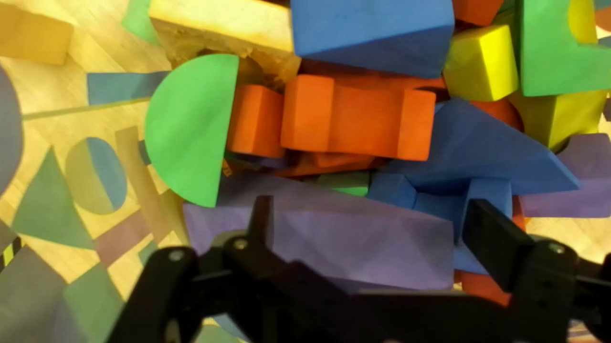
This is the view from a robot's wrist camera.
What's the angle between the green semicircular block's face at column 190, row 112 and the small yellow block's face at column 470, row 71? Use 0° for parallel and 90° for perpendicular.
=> 81°
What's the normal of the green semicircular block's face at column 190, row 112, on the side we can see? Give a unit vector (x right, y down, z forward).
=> [0.03, 0.02, -1.00]
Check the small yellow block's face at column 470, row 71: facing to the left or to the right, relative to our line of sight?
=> to the left
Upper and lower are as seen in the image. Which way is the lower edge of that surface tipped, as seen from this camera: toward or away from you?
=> away from me
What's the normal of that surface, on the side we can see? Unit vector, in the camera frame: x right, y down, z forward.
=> [-0.87, 0.46, -0.17]
